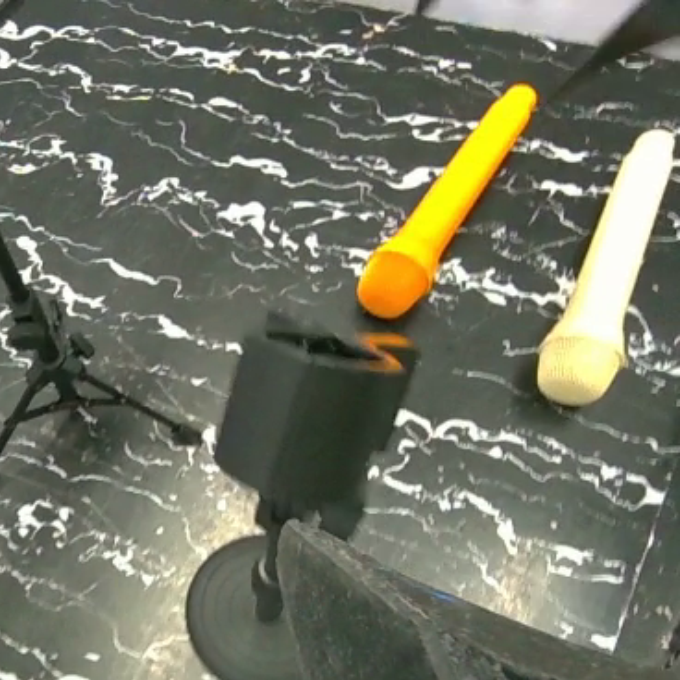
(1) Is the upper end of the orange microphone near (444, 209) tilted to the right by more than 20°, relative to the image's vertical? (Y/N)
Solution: Y
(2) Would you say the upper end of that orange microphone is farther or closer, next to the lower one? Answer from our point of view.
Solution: Farther.
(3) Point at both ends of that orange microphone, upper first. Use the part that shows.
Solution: (530, 87) and (371, 313)
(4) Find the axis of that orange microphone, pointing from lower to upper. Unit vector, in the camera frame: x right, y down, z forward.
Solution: (0.46, -0.69, 0.56)
